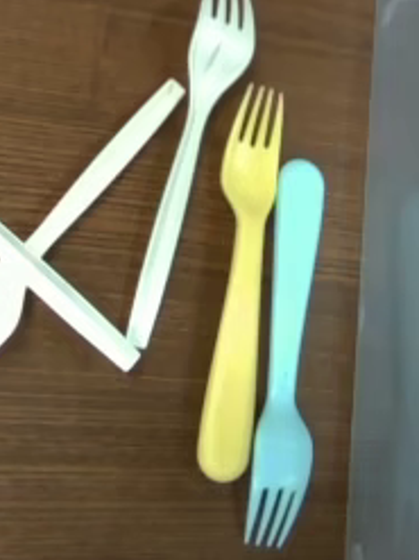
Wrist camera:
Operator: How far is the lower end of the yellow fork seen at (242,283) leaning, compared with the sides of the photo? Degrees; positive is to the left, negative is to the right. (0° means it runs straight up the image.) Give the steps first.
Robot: Ends: lower (222,481); upper (261,87)
Result: 6
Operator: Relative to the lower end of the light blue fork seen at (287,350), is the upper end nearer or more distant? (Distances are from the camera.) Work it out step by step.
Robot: Ends: upper (301,161); lower (272,548)
Axis, lower to upper (right, down, forward): [0.10, -0.97, 0.23]
Result: More distant.
